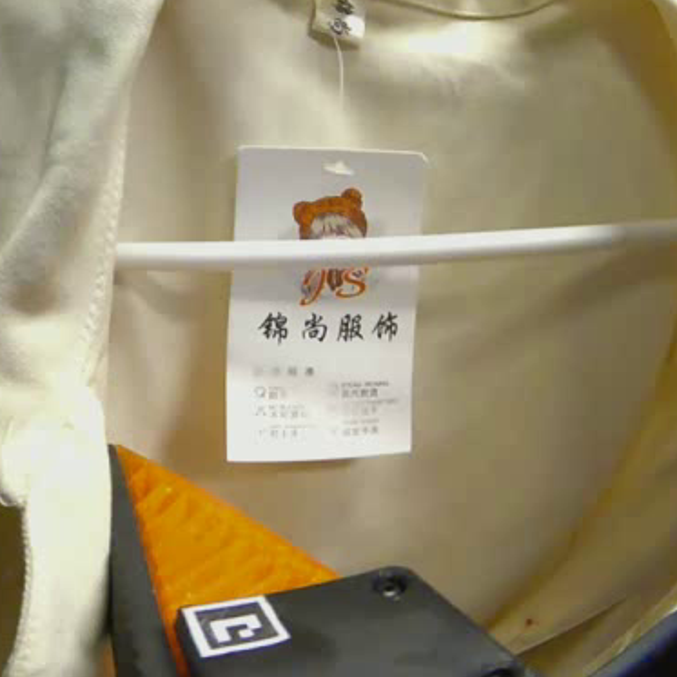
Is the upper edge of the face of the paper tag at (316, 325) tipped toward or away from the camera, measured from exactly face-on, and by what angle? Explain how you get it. Normal (right, down, forward): (0.27, 0.14, -0.95)
Result: 7° toward
